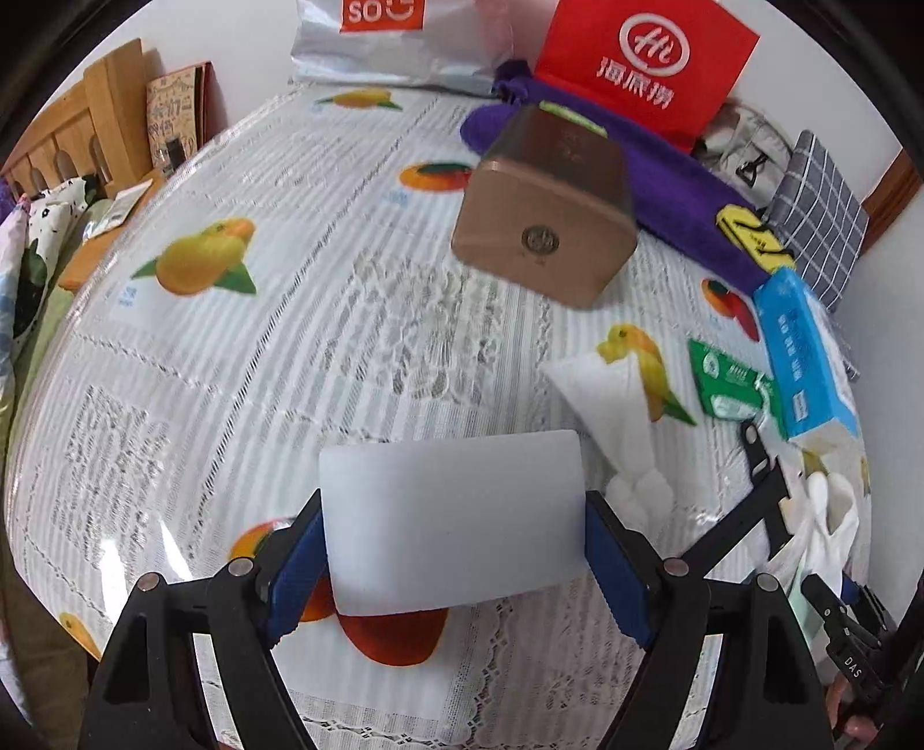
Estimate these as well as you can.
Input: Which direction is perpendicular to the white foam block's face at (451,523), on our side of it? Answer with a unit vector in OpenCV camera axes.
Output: (0.19, -0.26, -0.95)
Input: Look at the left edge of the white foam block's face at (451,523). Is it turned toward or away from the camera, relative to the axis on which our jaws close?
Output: toward the camera
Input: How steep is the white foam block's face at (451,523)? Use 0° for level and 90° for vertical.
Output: 11°
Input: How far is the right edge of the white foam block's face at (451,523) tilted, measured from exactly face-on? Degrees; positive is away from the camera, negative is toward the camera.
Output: 9
